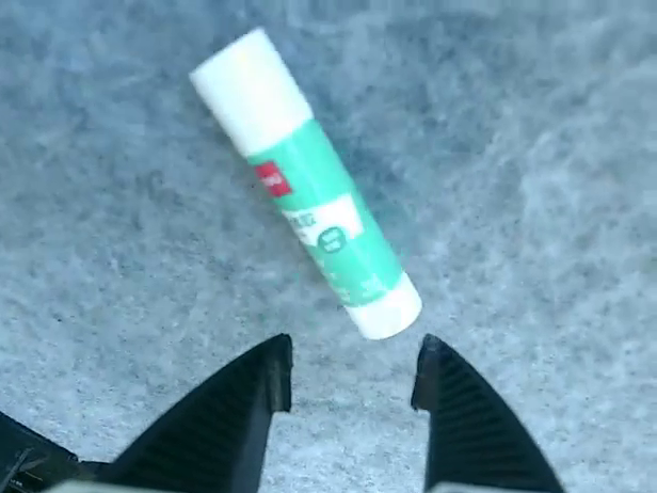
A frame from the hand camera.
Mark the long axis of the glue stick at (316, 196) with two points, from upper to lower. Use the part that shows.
(222, 49) and (403, 330)
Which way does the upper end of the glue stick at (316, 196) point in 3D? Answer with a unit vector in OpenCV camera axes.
[-0.51, -0.76, -0.40]
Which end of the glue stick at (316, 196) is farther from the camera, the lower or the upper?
lower
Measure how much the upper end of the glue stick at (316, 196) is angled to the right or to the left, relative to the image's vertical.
left by 33 deg
